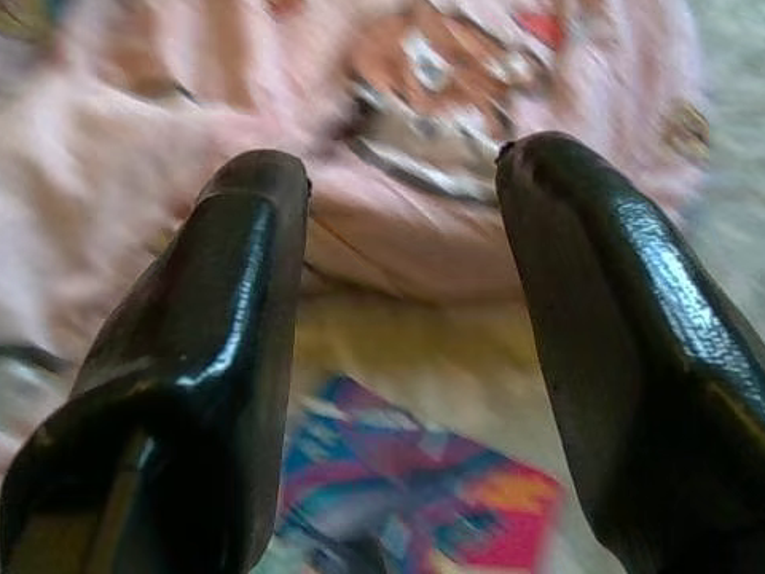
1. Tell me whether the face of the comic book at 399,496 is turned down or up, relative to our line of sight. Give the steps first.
Normal (right, down, forward): x=0.09, y=-0.56, z=-0.82
Result: Up
